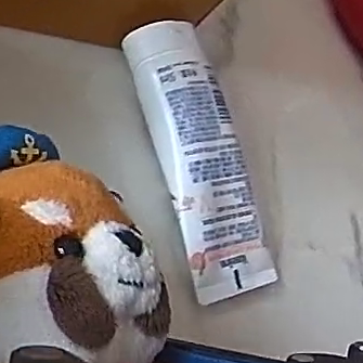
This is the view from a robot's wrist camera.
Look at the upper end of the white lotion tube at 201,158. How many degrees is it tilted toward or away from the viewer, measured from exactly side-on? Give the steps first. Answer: Ends: upper 151,21; lower 239,298
Axis, lower to upper (right, down, forward): [-0.33, -0.94, 0.08]
Result: 5 degrees away from the viewer
